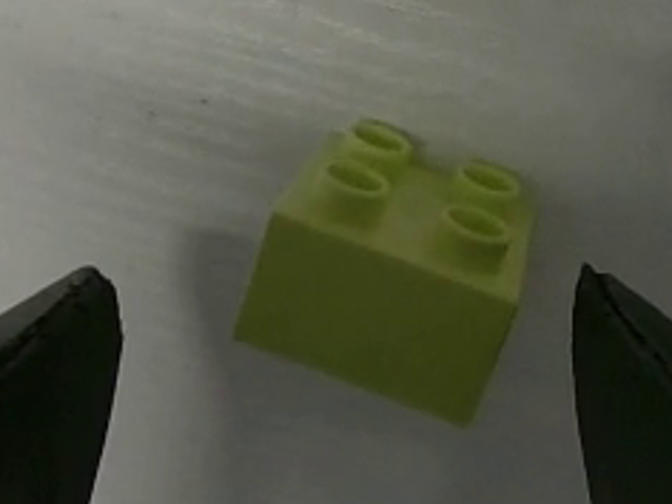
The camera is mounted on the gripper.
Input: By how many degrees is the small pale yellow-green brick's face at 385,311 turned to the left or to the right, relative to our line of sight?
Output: left by 12°
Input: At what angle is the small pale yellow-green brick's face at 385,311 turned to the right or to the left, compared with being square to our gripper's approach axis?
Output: left by 12°
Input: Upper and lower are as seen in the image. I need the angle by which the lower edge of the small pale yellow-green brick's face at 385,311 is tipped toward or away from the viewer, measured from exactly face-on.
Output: away by 26°
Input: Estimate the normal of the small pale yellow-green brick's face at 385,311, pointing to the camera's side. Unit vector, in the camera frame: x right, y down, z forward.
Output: x=-0.23, y=0.38, z=-0.90
